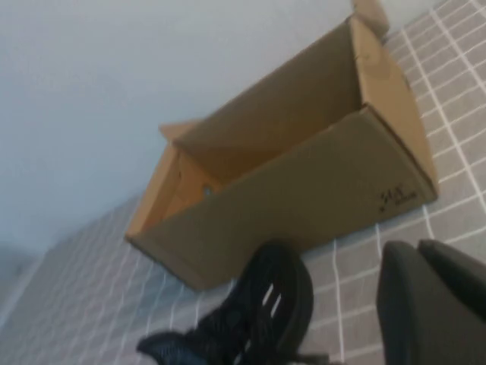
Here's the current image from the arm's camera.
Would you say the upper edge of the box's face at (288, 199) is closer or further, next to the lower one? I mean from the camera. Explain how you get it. Normal (right, down, forward): x=-0.11, y=0.67, z=-0.73
Result: Closer
